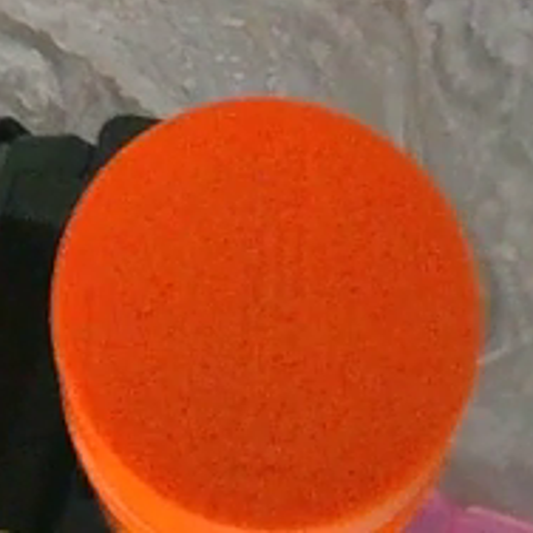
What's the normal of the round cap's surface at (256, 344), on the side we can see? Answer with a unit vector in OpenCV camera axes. (-0.03, -0.31, -0.95)
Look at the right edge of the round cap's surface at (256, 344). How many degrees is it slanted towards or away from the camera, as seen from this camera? Towards by 2 deg.
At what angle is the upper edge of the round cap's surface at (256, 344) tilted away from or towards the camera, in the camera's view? Away by 15 deg.
